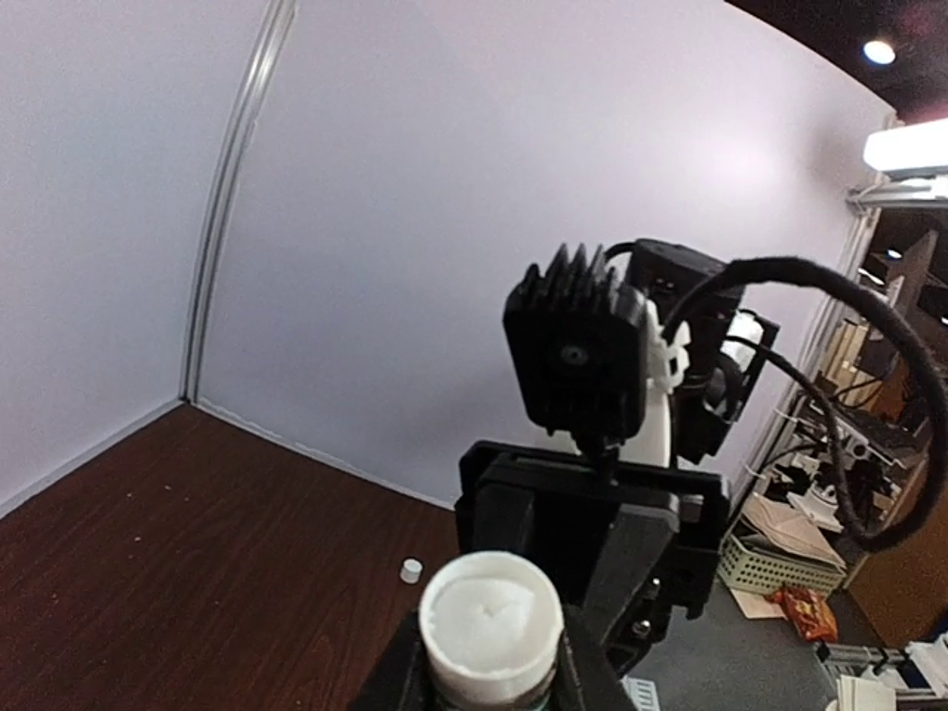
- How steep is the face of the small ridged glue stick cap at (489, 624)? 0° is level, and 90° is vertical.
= 39 deg
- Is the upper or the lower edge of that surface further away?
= the upper edge
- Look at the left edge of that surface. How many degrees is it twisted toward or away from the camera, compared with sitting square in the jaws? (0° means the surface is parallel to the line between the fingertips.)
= away from the camera by 5 deg
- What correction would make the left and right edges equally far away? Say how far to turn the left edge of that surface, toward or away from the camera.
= turn it toward the camera by 5 deg
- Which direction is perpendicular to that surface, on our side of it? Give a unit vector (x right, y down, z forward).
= x=-0.11, y=-0.66, z=-0.74
